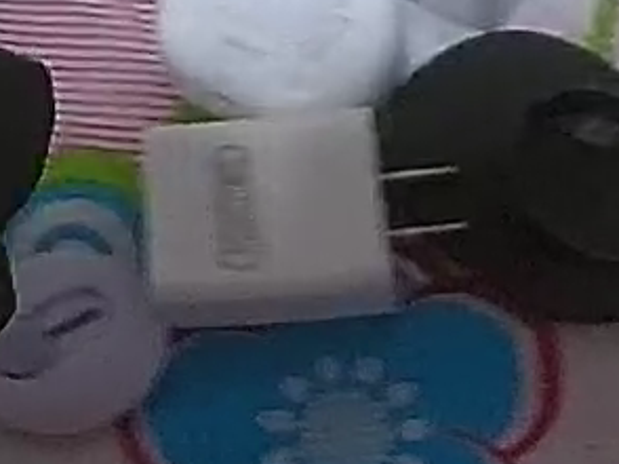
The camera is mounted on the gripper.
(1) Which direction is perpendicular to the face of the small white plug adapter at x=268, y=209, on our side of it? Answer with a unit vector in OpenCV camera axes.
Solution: (-0.11, -0.26, -0.96)
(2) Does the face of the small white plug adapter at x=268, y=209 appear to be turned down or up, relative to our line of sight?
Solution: Up
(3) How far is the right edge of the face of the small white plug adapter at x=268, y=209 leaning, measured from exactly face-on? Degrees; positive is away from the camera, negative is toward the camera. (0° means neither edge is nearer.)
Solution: -8
